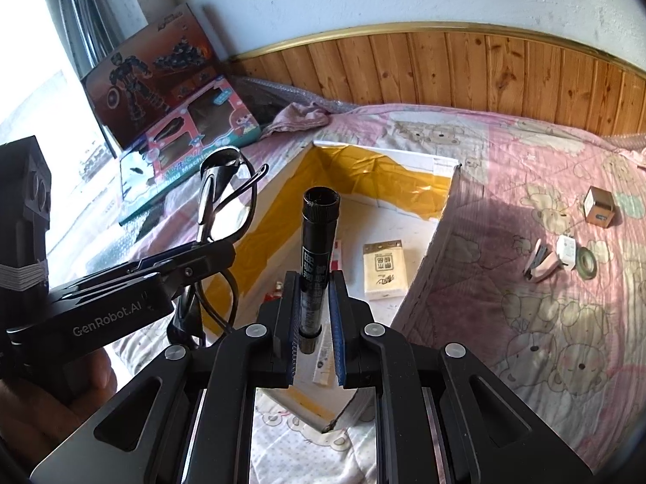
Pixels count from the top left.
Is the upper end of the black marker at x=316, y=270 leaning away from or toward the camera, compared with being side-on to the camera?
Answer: Toward the camera.
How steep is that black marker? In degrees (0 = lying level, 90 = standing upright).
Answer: 64°.
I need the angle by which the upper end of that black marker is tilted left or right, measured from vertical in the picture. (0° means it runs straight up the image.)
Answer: 6° right.
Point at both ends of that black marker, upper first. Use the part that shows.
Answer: x=325, y=186 and x=306, y=354
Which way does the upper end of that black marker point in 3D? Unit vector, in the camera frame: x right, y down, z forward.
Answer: x=0.09, y=-0.81, z=-0.58
